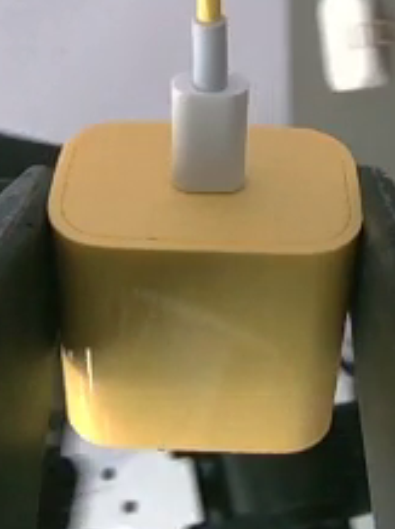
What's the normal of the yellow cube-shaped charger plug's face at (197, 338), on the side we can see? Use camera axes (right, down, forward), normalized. [-0.04, 0.68, -0.73]
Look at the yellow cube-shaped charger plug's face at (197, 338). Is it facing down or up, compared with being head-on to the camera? Down
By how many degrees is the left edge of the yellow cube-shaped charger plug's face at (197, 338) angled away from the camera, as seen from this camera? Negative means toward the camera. 4
